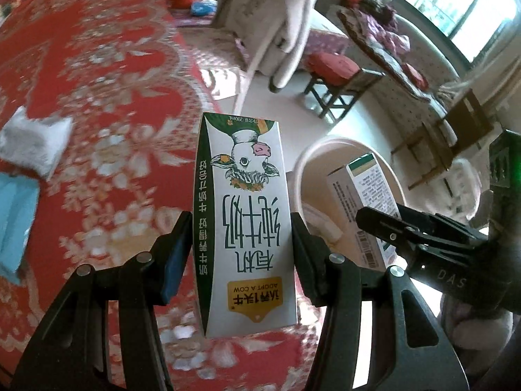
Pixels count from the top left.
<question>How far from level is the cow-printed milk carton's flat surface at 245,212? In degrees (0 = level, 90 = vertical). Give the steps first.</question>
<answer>Normal (right, down, forward): (0.31, -0.28, -0.91)
Up: (0.31, -0.33, -0.89)
Result: 3 deg</answer>
